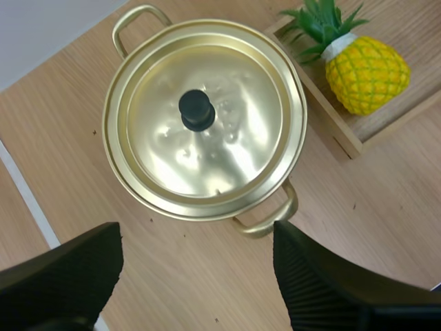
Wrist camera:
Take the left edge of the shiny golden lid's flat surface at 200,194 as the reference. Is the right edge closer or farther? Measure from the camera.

Closer

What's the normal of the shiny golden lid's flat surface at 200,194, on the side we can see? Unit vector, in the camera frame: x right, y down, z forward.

[-0.12, -0.12, -0.99]

